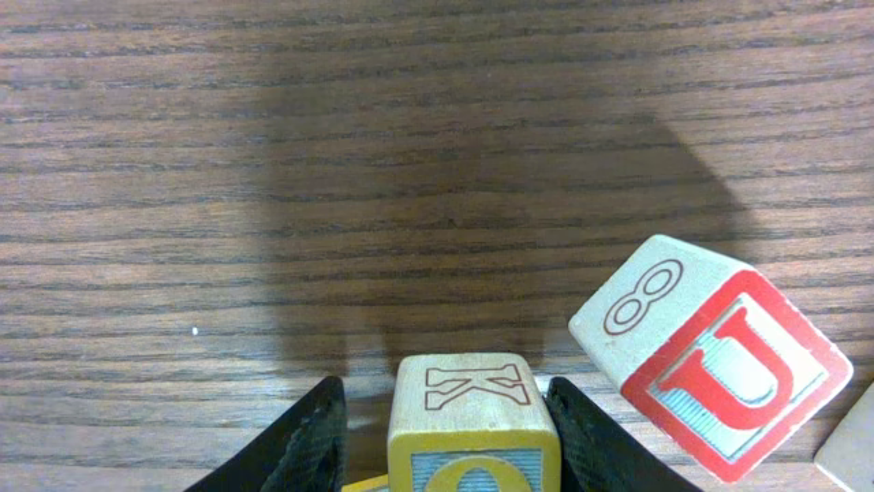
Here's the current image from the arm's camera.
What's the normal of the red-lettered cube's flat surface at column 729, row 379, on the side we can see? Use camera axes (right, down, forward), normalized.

(-0.03, 0.19, -0.98)

